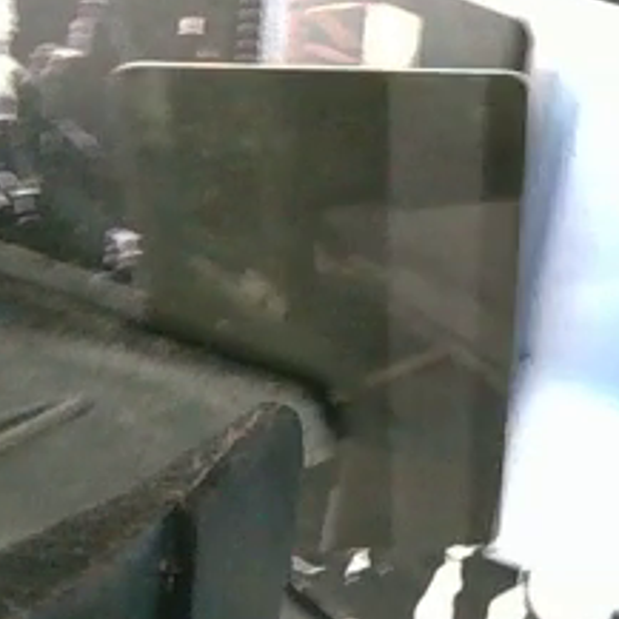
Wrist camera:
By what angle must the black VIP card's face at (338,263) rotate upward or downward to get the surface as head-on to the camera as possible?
Turn it upward by 30°
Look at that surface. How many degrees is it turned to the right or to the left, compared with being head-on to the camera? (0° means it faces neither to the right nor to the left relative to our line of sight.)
To the left by 1°
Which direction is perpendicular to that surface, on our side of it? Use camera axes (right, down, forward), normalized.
[-0.04, 0.53, -0.85]
